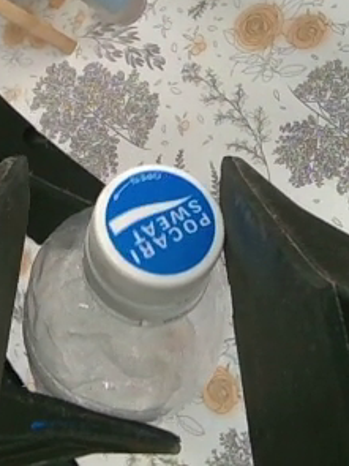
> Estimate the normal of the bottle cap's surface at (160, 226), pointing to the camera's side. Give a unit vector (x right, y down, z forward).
x=0.16, y=-0.36, z=-0.92
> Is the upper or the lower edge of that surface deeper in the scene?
upper
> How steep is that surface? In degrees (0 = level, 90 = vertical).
43°
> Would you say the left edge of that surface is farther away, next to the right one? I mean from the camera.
no
